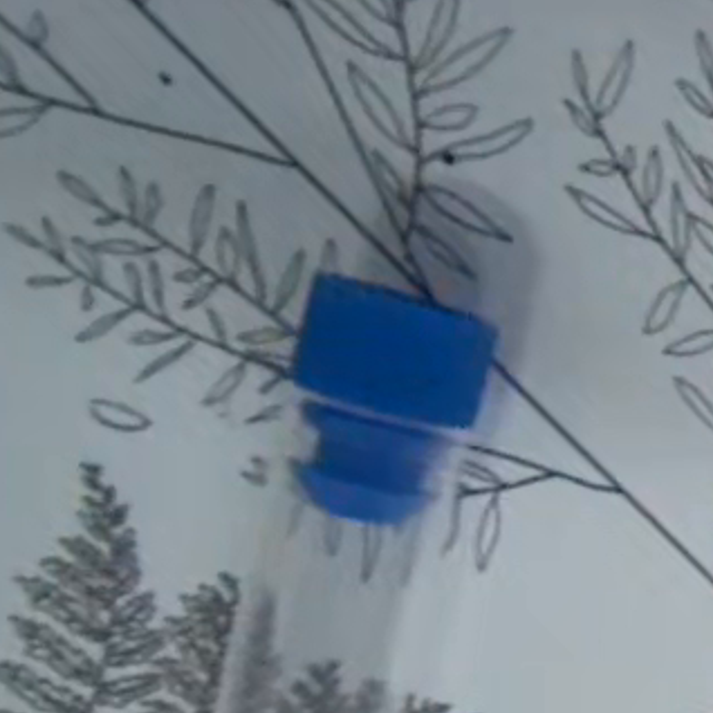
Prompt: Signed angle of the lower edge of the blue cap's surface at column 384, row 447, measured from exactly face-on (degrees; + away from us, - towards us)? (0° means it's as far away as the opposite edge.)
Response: 10

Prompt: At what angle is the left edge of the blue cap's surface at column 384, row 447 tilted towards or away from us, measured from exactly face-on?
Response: away from us by 13 deg

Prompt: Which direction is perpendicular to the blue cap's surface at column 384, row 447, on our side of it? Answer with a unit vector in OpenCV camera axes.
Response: [-0.23, 0.13, -0.96]

